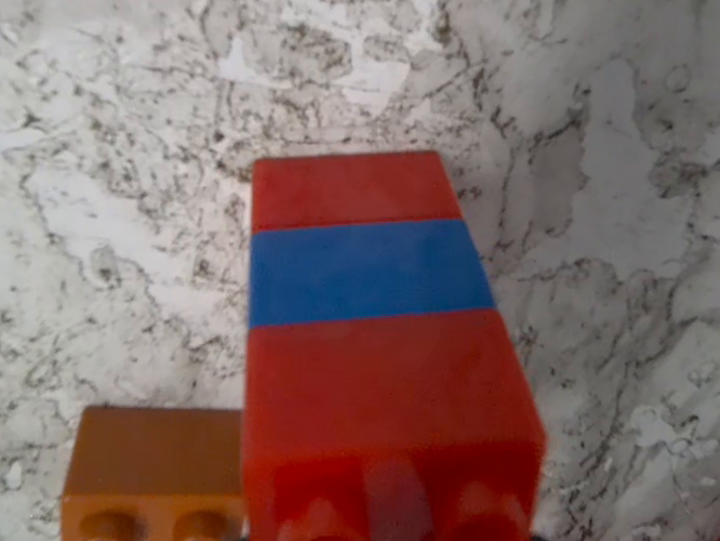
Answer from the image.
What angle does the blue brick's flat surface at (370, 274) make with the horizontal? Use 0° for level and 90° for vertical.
89 deg

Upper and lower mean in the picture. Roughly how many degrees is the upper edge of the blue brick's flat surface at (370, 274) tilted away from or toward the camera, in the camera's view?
52 deg away from the camera

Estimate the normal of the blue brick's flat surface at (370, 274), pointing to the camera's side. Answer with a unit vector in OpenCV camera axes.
[0.01, -0.79, -0.61]

